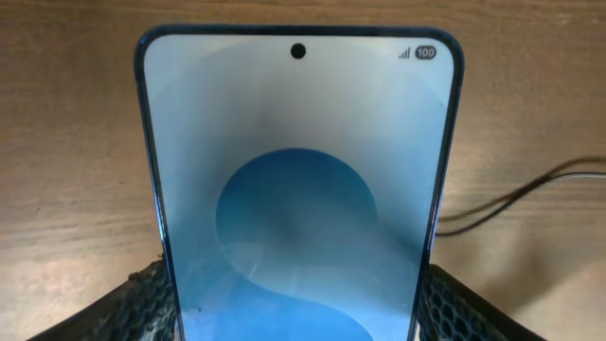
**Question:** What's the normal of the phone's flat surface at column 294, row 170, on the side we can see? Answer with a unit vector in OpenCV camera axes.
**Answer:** x=-0.02, y=0.32, z=-0.95

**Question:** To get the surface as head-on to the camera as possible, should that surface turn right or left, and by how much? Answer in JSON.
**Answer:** {"turn": "right", "degrees": 3}

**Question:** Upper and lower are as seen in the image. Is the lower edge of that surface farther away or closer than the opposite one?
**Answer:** Farther away

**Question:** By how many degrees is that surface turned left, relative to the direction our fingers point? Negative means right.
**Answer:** 1

